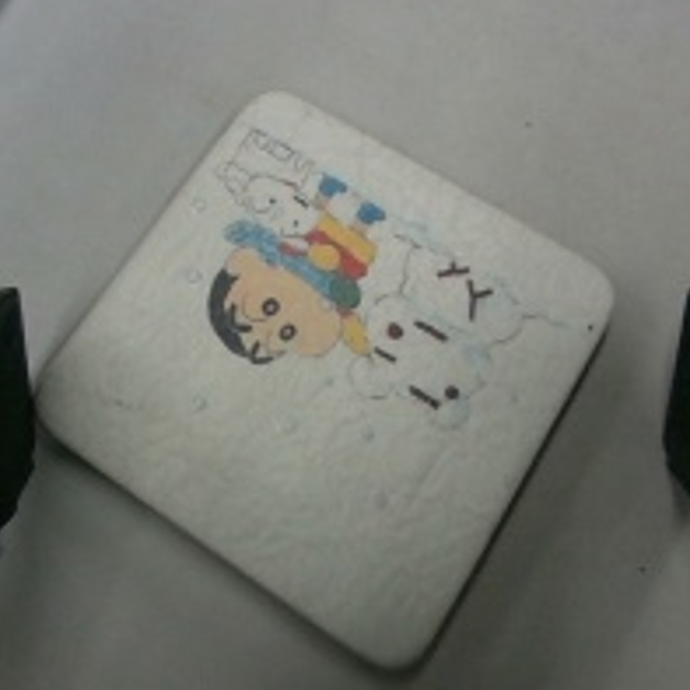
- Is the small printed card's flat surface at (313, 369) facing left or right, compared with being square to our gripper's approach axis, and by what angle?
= 2 degrees left
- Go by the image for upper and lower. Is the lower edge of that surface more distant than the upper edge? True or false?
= false
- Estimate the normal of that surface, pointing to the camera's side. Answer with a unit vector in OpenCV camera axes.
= x=0.05, y=-0.20, z=-0.98
